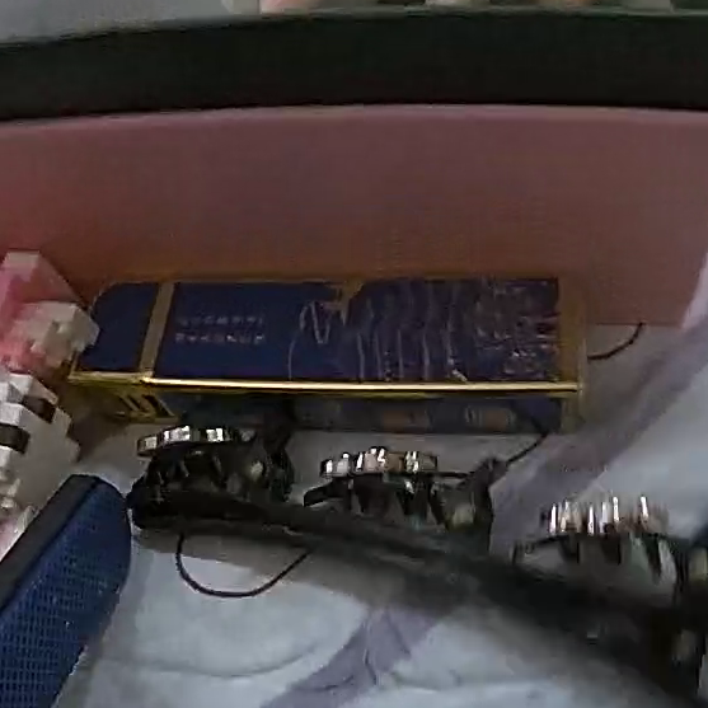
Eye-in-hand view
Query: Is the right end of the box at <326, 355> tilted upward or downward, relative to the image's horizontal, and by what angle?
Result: downward by 2 degrees
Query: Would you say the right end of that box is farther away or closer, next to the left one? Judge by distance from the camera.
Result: closer
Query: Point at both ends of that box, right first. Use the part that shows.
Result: <584, 358> and <71, 345>
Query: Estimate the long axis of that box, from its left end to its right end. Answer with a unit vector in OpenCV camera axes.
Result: [0.98, 0.02, -0.20]
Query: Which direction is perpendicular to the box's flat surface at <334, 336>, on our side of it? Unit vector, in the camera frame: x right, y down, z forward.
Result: [-0.19, -0.41, -0.89]
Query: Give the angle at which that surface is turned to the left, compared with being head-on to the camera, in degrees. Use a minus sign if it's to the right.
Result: 13
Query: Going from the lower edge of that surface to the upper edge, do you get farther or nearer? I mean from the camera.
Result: farther
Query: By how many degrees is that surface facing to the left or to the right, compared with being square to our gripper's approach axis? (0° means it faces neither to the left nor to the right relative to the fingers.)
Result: to the left by 7 degrees
